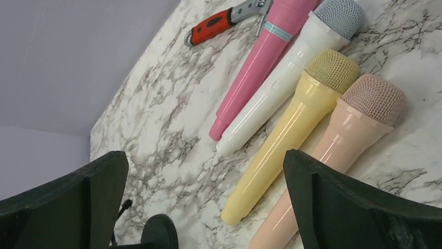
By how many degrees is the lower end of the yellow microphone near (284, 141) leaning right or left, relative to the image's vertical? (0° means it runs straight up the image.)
Left by 35°
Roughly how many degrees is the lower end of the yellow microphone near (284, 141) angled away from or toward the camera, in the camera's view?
Away by 26°
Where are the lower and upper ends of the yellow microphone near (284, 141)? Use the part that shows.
(226, 223) and (344, 55)
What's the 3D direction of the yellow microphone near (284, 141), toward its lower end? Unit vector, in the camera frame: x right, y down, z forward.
(-0.43, 0.78, 0.45)
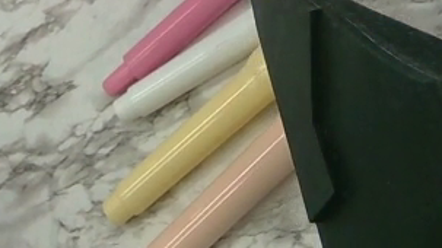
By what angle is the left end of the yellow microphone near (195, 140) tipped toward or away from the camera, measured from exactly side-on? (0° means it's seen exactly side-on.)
Away by 15°
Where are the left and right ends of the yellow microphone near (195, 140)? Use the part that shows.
(109, 217) and (277, 67)
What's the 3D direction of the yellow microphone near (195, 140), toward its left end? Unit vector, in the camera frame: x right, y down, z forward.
(-0.74, 0.64, 0.21)
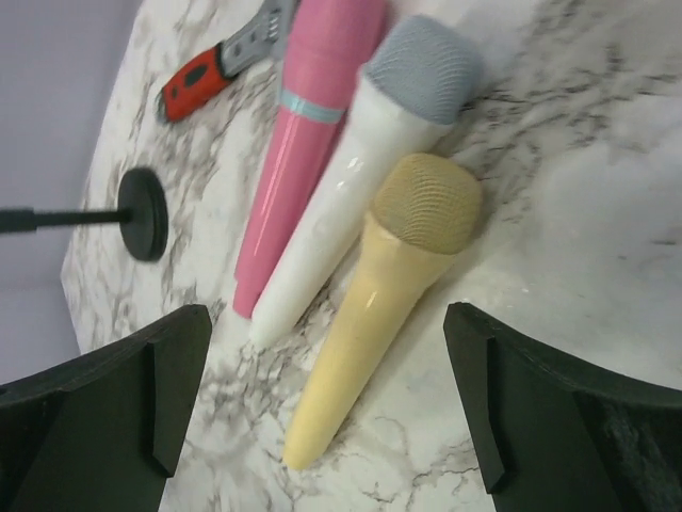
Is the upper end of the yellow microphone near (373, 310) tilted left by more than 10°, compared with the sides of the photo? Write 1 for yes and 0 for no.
0
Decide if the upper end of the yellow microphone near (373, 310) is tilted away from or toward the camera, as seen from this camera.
Toward
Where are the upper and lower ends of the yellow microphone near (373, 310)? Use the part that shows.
(449, 160) and (292, 468)
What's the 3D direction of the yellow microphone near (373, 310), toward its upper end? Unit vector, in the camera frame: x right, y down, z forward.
(0.31, -0.76, -0.57)
